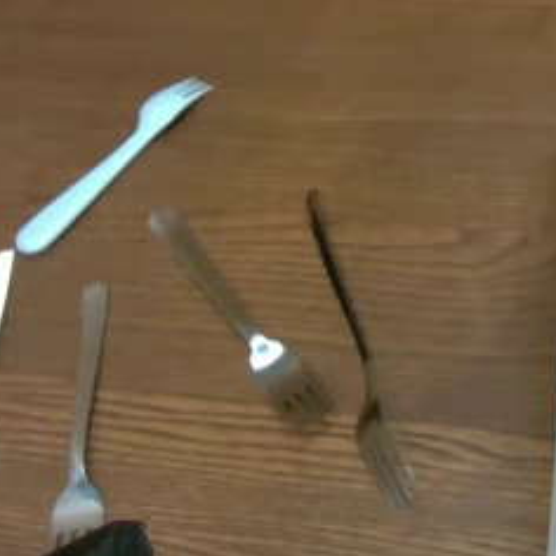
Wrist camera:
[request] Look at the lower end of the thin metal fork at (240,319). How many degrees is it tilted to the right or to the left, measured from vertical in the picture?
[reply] right by 38°
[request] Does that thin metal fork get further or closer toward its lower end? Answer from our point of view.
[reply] closer
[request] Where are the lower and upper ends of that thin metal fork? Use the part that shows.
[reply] (318,421) and (157,211)
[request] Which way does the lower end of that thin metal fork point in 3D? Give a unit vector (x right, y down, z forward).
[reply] [0.49, 0.61, -0.62]
